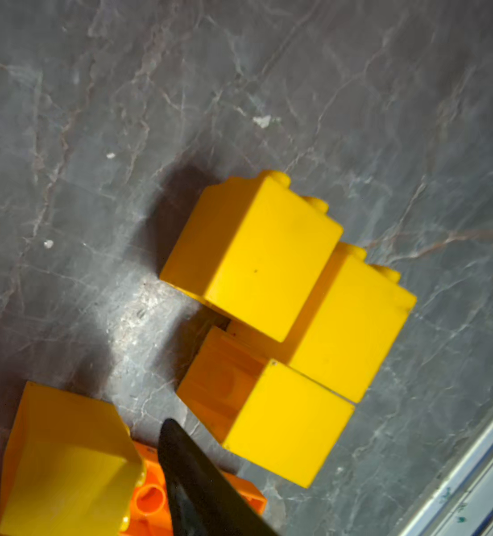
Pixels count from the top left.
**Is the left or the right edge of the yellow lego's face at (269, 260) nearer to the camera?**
The left edge.

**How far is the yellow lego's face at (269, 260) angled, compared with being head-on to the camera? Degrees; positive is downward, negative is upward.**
10

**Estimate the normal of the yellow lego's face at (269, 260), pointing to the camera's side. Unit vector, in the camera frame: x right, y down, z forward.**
x=0.62, y=0.14, z=-0.77

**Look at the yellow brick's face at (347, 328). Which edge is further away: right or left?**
The right edge.

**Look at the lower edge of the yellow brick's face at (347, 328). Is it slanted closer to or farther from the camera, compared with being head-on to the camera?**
Farther from the camera.

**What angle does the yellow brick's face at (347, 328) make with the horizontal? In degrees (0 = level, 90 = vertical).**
1 deg.

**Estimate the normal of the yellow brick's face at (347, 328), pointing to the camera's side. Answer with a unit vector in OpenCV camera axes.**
x=0.60, y=0.15, z=-0.79

